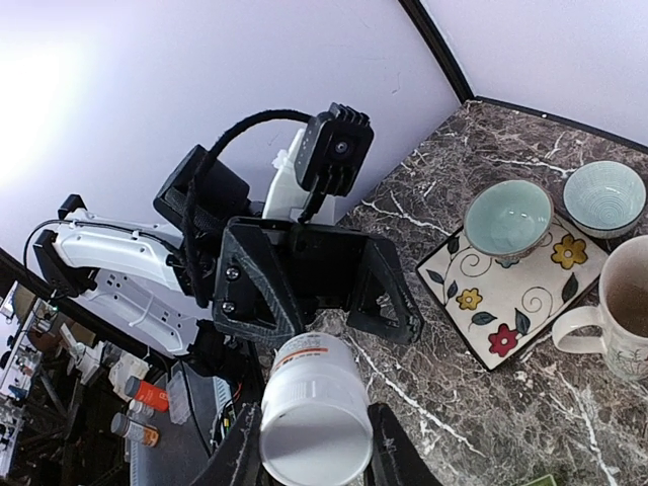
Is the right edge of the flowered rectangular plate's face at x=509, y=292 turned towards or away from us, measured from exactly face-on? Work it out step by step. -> Normal (right, down, forward): (-0.59, -0.59, -0.55)
Result: towards
